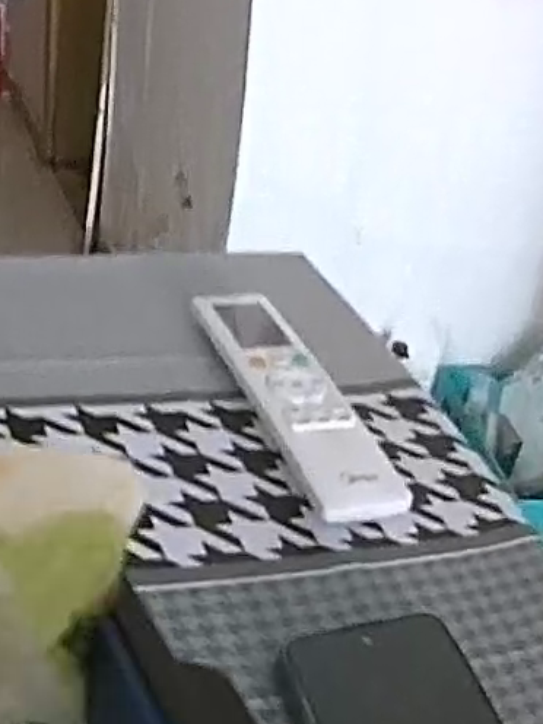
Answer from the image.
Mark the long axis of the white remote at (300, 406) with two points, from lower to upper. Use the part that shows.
(380, 534) and (214, 281)
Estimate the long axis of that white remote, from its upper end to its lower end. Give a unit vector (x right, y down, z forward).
x=0.38, y=0.52, z=-0.76
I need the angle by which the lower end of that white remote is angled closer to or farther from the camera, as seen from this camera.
closer by 48°
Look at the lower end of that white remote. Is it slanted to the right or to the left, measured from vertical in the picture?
right
